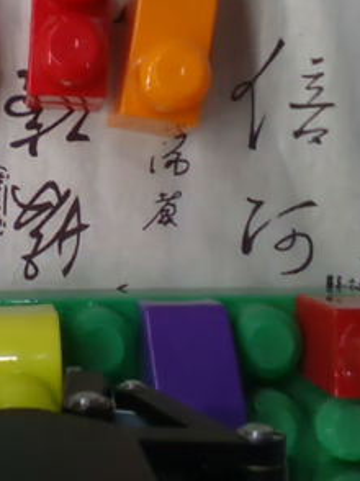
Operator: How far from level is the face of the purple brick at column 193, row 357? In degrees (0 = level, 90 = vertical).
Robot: 16 deg
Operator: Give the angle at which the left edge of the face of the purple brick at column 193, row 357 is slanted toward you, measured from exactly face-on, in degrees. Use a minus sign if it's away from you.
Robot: 14
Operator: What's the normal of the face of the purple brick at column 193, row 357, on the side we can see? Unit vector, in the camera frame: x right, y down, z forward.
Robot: (0.22, -0.28, -0.93)
